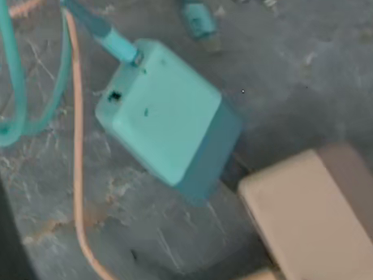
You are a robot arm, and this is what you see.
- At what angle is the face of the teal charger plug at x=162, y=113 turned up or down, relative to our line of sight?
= up by 4 deg
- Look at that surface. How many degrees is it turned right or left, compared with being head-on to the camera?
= right by 8 deg
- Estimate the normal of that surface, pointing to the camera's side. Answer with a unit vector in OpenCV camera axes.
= (0.16, -0.04, -0.99)
